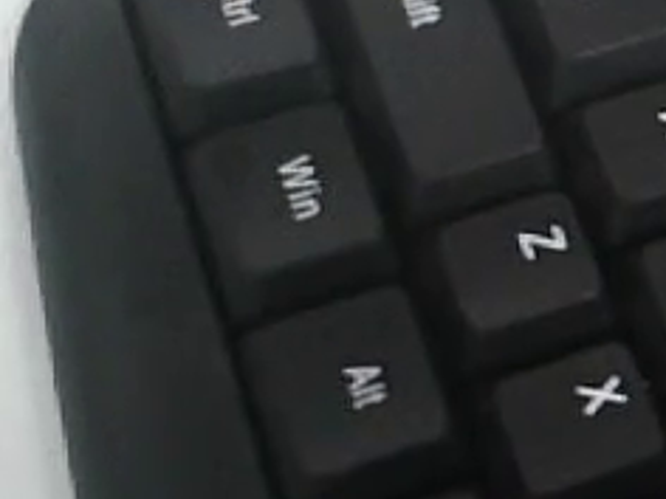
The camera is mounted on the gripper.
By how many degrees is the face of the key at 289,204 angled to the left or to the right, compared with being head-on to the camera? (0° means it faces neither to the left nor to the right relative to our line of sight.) Left by 22°
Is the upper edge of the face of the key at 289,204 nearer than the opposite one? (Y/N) N
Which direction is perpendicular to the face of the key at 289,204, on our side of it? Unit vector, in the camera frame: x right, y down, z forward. [-0.31, -0.42, -0.85]
